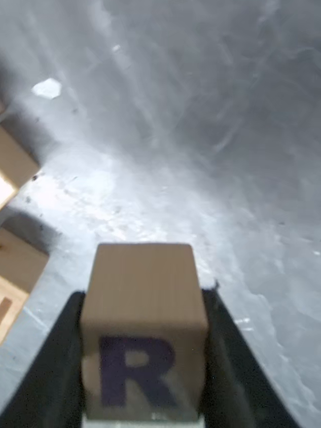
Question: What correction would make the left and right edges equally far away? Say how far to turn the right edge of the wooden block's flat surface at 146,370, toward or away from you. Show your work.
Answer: Normal (right, down, forward): x=0.06, y=0.30, z=-0.95
Result: Turn it toward me by 1 degree

